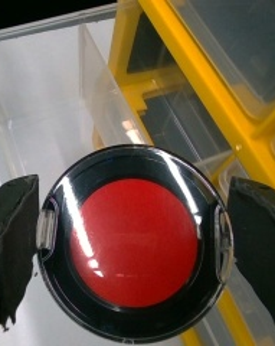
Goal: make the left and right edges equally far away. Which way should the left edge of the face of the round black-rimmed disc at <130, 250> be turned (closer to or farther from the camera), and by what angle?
turn it farther from the camera by 2 degrees

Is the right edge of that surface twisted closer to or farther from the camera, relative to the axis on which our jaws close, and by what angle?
closer to the camera by 3 degrees

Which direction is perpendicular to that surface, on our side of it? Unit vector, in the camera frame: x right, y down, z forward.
x=0.06, y=-0.27, z=-0.96

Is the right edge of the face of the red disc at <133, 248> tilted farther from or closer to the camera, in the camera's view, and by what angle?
farther from the camera by 4 degrees

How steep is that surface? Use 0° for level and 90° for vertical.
13 degrees

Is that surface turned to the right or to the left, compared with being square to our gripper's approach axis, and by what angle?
to the left by 2 degrees

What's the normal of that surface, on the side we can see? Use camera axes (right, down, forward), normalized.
x=0.08, y=-0.26, z=-0.96

